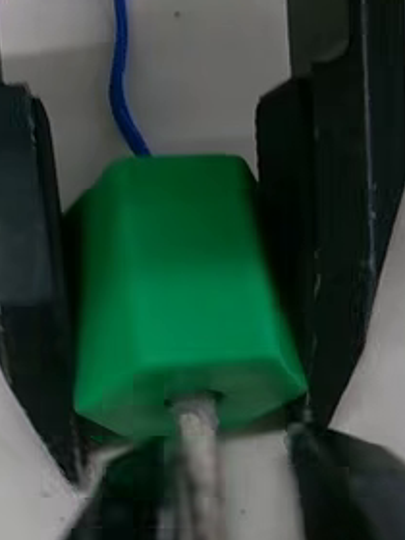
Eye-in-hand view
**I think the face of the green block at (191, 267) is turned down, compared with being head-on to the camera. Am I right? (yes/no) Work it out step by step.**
Normal (right, down, forward): [0.16, -0.51, -0.85]
Result: No.

